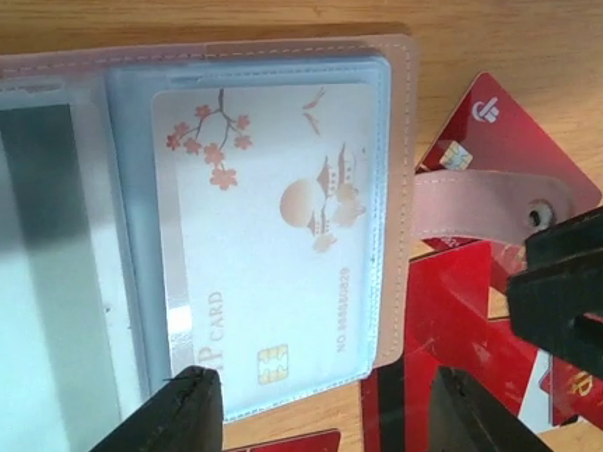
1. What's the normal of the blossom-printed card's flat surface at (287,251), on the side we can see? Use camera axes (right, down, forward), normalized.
[0.49, 0.35, -0.80]
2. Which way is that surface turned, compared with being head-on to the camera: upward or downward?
Down.
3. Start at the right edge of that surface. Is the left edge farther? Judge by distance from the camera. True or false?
False.
